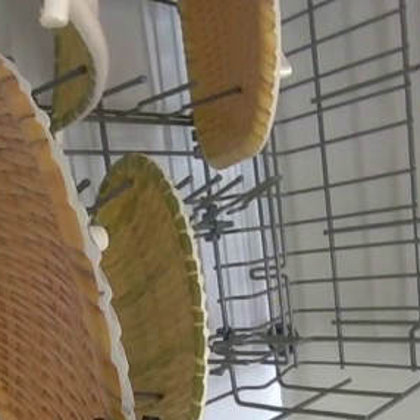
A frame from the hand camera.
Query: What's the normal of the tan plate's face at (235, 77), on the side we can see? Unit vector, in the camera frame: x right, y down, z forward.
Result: (-0.97, 0.14, -0.17)
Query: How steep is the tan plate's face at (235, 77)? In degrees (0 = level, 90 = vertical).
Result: 51 deg
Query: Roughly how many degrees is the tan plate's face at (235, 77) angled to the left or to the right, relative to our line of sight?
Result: 76 deg to the left
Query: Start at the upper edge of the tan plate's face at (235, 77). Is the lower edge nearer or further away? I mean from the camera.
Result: Further away
